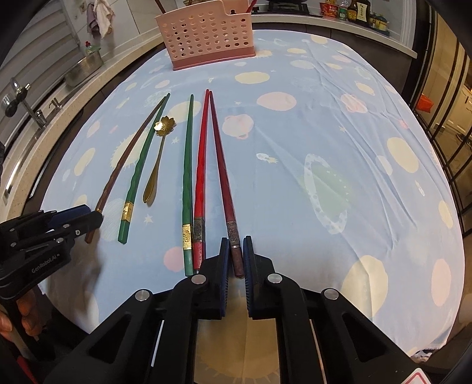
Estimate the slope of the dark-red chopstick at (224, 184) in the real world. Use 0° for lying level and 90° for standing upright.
1°
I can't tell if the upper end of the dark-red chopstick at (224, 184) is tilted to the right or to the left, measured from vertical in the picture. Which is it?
to the left
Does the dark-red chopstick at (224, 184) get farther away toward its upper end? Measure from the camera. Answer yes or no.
yes
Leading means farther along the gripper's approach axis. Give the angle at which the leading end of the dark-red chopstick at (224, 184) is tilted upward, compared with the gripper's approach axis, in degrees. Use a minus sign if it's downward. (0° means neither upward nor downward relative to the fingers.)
45
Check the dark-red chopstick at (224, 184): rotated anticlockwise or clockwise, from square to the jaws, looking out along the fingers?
anticlockwise
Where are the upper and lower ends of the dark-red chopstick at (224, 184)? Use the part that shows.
(210, 91) and (241, 278)
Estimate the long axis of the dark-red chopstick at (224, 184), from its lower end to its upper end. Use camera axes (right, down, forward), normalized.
x=-0.17, y=-0.84, z=0.52
